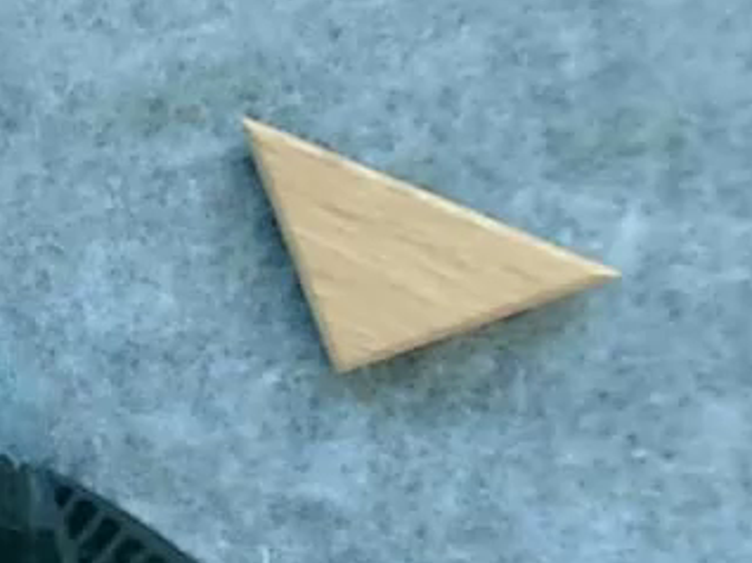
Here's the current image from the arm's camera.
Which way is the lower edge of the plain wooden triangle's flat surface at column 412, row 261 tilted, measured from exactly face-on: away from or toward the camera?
Toward.
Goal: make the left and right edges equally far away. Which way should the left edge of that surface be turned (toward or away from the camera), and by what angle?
Turn it away from the camera by 4°.
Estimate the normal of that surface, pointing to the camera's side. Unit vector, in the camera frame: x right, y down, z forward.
[0.04, -0.13, -0.99]
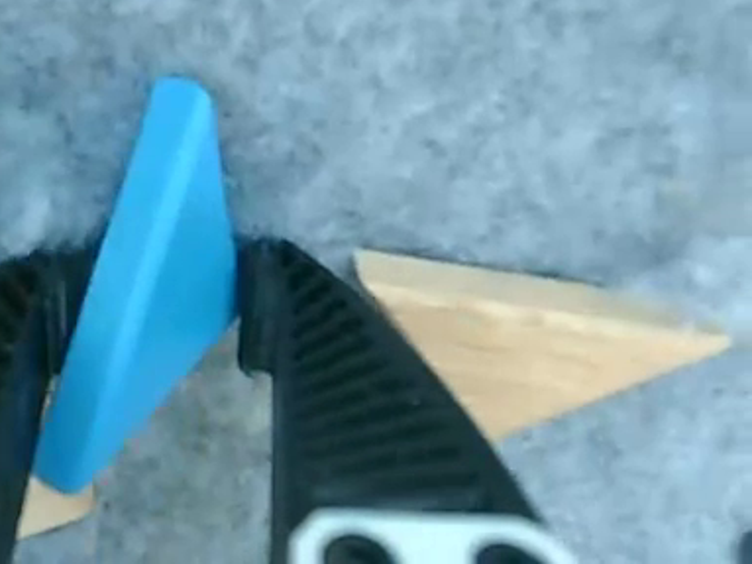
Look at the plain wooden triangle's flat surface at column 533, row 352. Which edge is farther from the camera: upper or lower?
Lower.
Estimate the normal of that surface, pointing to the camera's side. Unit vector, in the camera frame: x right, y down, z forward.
[0.17, 0.61, -0.77]
